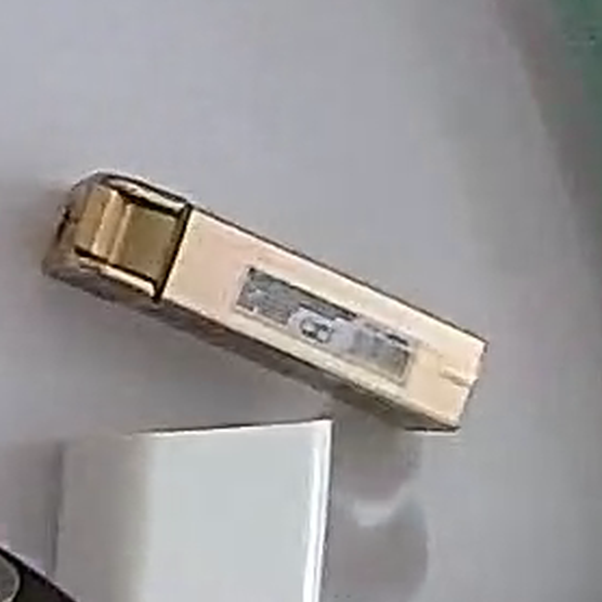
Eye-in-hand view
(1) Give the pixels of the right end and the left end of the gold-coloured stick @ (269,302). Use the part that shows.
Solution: (471,398) and (63,207)
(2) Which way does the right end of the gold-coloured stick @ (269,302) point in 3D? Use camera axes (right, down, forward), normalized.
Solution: [0.85, 0.39, 0.36]
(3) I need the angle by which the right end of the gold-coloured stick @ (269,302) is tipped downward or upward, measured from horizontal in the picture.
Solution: Down by 25 deg
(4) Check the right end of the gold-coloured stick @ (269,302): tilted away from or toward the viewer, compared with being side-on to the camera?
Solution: Away
